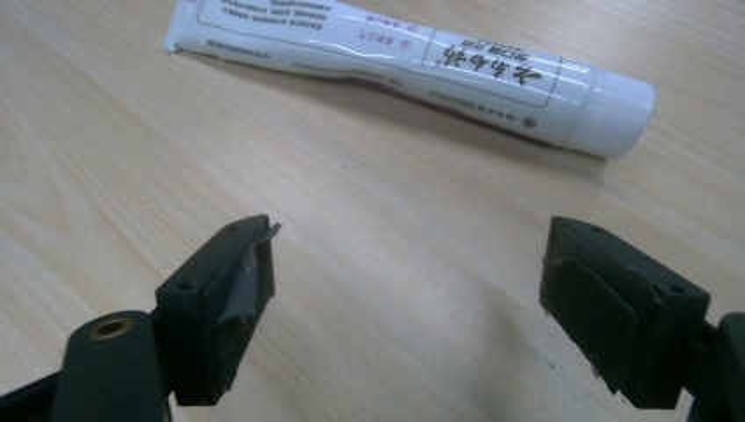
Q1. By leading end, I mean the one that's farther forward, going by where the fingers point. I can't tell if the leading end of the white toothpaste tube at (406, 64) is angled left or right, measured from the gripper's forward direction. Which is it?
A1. left

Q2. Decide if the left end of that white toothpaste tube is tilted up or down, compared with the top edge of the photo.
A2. up

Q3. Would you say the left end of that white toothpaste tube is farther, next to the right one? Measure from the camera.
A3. yes

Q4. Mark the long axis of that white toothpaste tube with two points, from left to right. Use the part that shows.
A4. (164, 11) and (648, 119)

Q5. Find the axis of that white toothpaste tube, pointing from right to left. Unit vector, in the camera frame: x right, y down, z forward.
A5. [-0.92, -0.30, 0.24]

